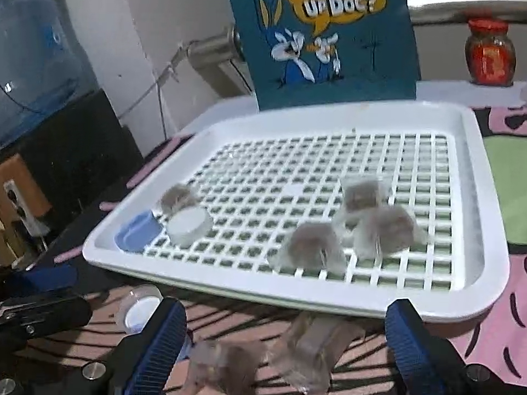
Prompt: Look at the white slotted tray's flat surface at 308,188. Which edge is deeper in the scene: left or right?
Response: the left edge

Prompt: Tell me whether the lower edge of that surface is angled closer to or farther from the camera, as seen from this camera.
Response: closer to the camera

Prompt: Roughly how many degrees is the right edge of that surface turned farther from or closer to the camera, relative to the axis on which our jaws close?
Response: 15 degrees closer to the camera

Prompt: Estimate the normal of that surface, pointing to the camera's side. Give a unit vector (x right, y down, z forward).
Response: (-0.29, -0.81, -0.52)

